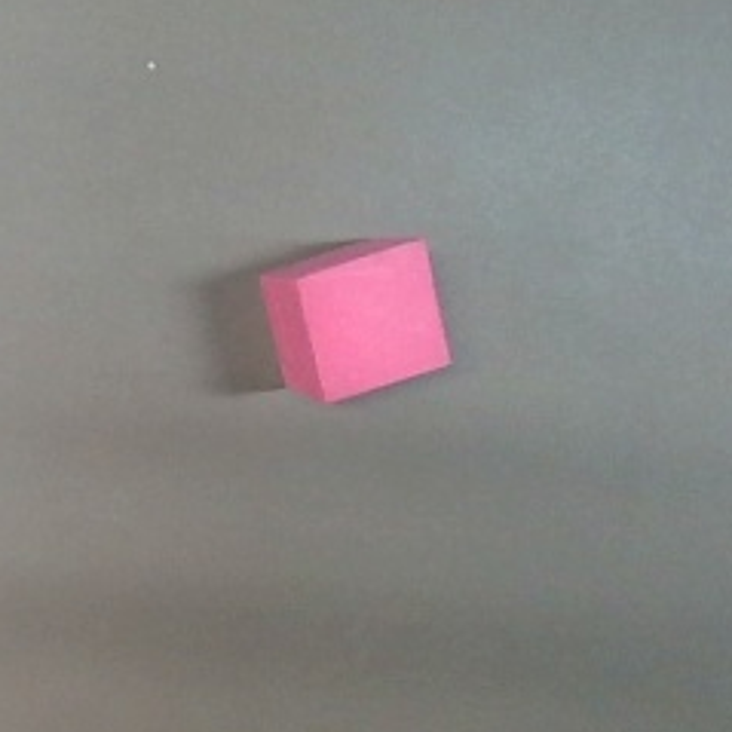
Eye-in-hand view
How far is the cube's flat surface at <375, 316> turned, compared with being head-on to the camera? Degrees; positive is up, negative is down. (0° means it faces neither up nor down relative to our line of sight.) -3
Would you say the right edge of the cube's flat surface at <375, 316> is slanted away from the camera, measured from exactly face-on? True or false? true
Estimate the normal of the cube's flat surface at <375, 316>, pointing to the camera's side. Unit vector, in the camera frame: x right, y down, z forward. x=0.33, y=0.09, z=-0.94
